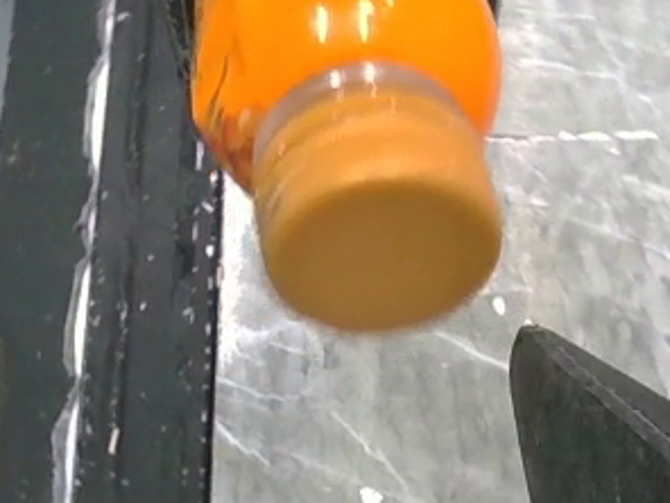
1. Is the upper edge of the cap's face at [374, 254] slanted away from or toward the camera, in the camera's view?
toward
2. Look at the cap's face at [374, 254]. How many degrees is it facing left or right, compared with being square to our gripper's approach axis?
right by 7 degrees
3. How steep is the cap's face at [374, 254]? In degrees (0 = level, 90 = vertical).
58 degrees
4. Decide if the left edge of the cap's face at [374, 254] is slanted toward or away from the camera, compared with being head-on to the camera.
toward
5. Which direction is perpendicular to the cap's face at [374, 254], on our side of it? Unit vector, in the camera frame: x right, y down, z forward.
x=0.16, y=0.65, z=-0.74
